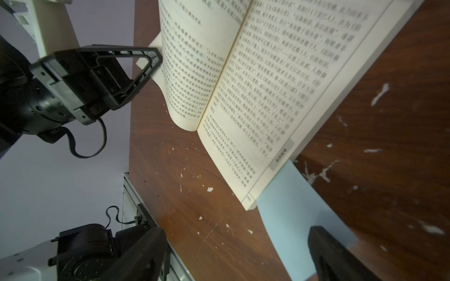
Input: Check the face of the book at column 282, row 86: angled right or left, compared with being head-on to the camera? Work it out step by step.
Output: Normal (right, down, forward): (-0.68, 0.03, -0.73)
Result: Left.
